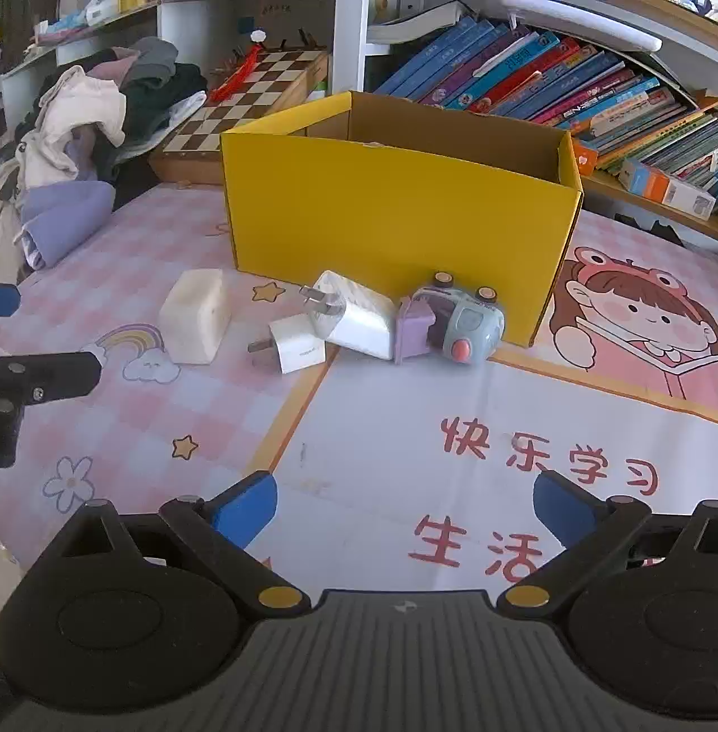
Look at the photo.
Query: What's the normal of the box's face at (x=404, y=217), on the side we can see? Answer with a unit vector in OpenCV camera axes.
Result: x=-0.38, y=0.66, z=-0.64
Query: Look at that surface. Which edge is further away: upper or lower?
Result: Lower.
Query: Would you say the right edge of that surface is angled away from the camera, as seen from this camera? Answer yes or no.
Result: No.
